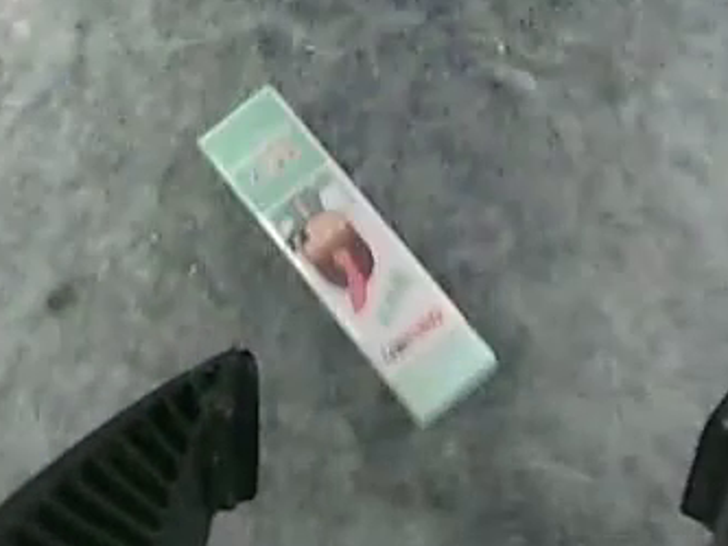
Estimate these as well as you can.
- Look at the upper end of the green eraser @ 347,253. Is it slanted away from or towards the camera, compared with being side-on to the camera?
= away
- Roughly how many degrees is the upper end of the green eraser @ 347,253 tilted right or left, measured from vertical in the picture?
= 37 deg left
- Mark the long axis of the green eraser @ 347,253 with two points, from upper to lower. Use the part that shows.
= 237,108 and 459,400
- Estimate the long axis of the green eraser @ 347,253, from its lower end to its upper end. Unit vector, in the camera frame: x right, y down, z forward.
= [-0.57, -0.76, 0.32]
